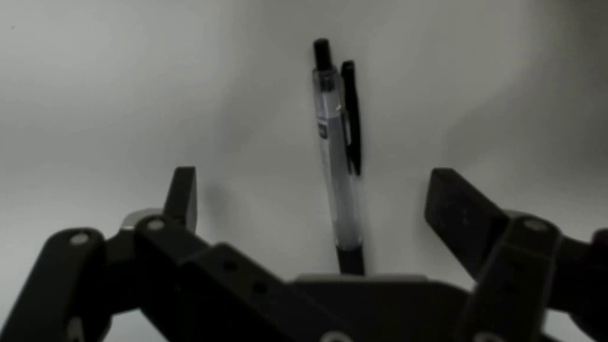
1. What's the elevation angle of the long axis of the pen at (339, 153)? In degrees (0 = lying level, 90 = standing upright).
0°.
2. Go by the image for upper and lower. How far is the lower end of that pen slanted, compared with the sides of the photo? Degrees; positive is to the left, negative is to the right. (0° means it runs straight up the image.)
-5
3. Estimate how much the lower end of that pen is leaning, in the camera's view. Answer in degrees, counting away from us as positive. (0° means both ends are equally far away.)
33
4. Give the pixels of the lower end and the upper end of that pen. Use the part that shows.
(350, 274) and (329, 37)
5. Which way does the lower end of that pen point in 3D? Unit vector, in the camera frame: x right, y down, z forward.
x=0.10, y=0.84, z=0.53
